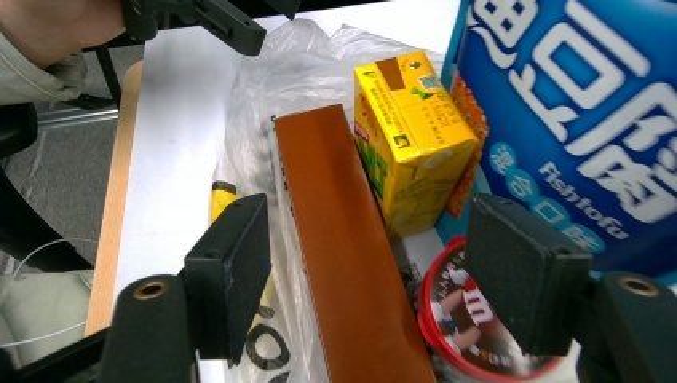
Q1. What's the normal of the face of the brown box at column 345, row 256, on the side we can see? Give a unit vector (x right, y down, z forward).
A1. x=-0.05, y=-0.48, z=-0.88

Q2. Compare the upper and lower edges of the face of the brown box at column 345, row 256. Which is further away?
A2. upper

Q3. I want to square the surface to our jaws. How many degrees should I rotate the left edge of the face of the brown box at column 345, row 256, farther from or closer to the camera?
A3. turn it closer to the camera by 3°

